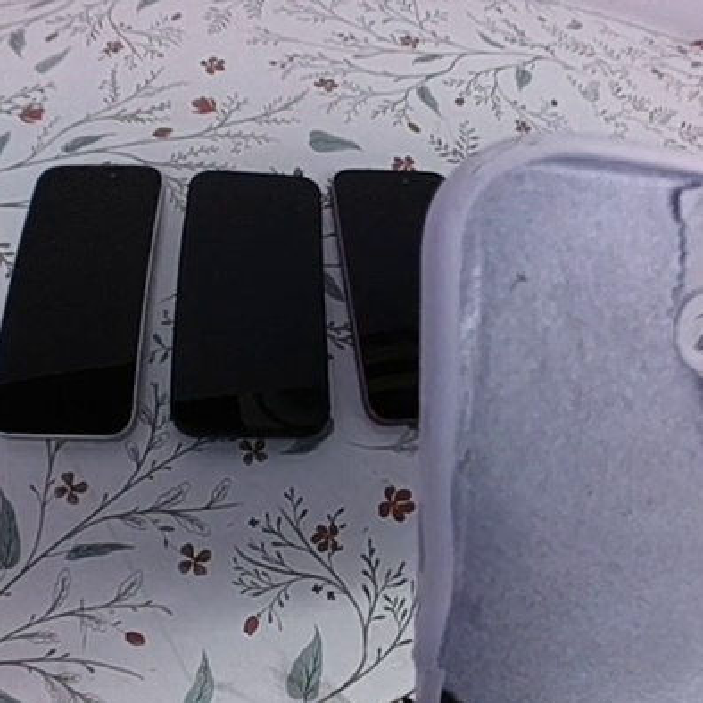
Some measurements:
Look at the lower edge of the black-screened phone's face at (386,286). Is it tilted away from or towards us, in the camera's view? towards us
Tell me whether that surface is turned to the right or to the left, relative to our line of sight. to the right
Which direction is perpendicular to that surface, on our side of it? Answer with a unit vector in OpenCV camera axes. (0.22, -0.39, -0.89)
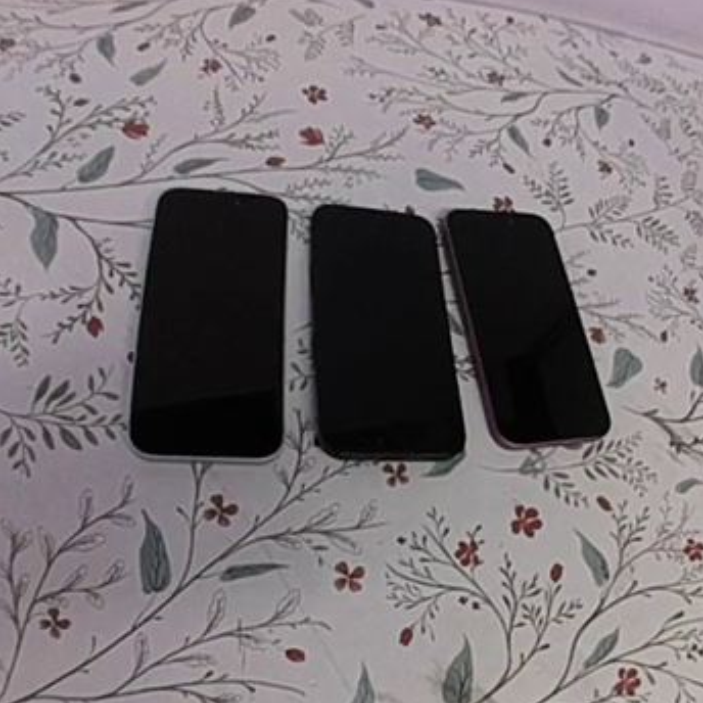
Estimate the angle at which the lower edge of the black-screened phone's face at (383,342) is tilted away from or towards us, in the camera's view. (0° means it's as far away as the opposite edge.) towards us by 31 degrees
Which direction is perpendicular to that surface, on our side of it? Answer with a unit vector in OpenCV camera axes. (0.24, -0.48, -0.84)
